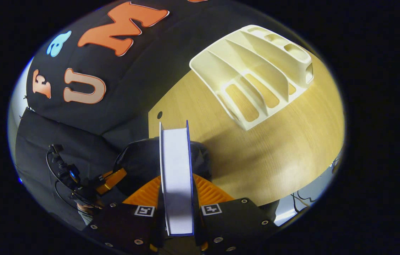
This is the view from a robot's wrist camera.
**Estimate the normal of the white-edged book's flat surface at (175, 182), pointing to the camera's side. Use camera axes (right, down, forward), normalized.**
[0.12, -0.41, -0.90]

